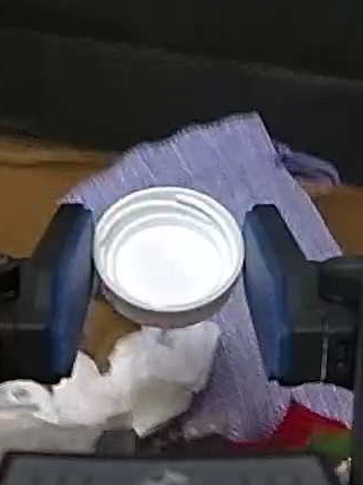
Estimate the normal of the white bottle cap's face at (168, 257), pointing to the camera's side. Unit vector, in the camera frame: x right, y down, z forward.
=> [0.08, -0.33, -0.94]
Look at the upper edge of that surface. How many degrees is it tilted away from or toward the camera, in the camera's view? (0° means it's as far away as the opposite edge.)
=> Away by 18°.
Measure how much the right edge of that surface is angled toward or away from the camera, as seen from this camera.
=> Away by 4°.
